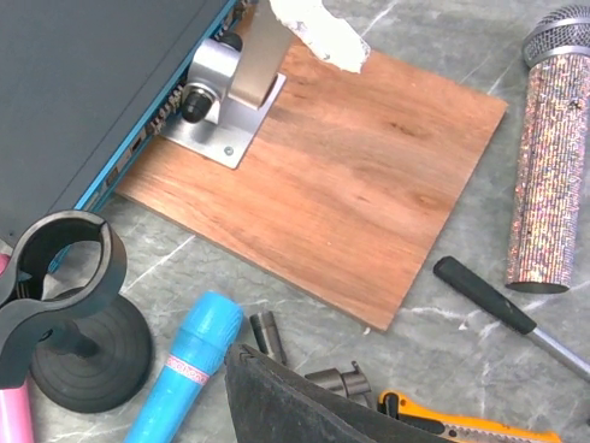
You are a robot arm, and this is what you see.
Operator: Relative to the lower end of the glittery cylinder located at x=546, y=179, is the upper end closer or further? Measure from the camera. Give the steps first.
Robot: Ends: upper x=550, y=57; lower x=542, y=293
Axis, lower to upper (right, down, forward): [0.07, -0.95, 0.31]
Result: Further
